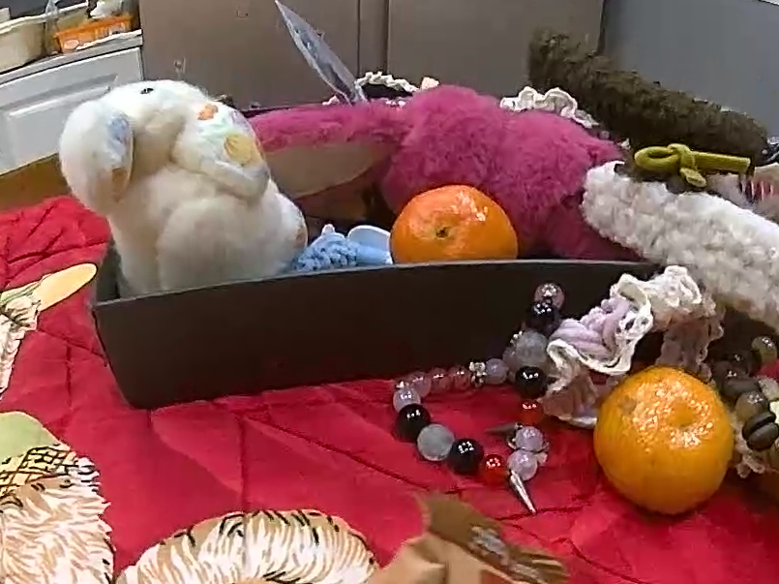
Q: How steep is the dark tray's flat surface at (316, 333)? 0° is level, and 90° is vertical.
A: 89 degrees
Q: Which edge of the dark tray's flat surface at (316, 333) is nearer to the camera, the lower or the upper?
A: Upper
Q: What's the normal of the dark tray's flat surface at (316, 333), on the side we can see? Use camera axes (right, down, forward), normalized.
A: x=0.18, y=0.52, z=-0.83
